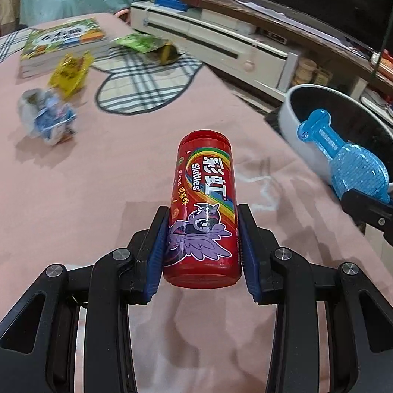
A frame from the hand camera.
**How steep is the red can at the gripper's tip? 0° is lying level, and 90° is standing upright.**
3 degrees.

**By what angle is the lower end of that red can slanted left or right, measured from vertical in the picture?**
Left by 2 degrees.

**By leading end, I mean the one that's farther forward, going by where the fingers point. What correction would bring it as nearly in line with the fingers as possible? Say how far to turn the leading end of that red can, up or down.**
Turn it down by 30 degrees.

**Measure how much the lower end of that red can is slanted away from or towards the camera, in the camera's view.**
Towards the camera by 35 degrees.

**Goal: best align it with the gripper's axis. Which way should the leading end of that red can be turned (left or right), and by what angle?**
Turn it left by 2 degrees.

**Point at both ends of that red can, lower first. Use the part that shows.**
199,288 and 204,130

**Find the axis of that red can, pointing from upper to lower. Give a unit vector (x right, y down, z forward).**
[-0.04, 0.83, -0.56]

